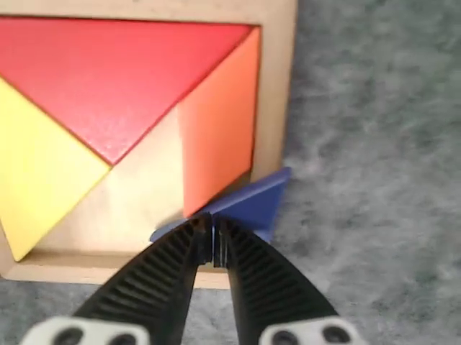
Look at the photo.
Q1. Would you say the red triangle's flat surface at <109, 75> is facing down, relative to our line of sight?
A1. Yes

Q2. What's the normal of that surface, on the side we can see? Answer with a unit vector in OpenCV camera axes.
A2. [-0.05, 0.45, -0.89]

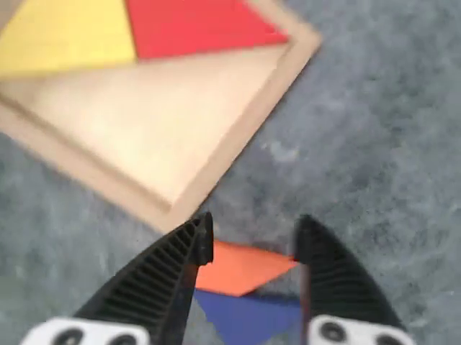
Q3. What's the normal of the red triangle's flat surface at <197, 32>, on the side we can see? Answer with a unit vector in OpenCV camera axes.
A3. [0.10, 0.11, -0.99]

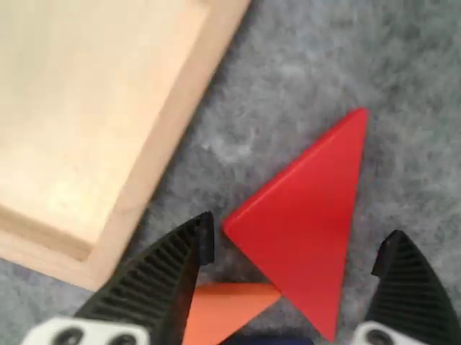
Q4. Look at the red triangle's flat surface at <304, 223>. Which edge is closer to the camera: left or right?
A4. Left

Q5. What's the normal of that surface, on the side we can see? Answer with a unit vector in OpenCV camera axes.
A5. [0.07, 0.22, -0.97]

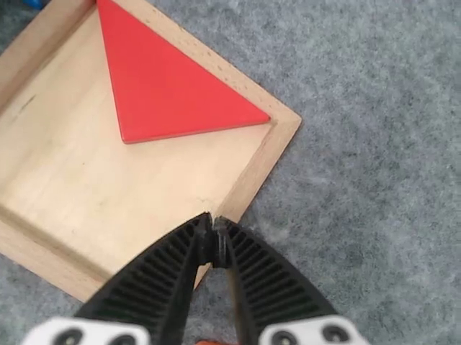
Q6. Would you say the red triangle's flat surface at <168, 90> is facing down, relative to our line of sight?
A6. No

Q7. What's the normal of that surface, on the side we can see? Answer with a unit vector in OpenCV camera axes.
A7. [0.19, -0.11, -0.98]

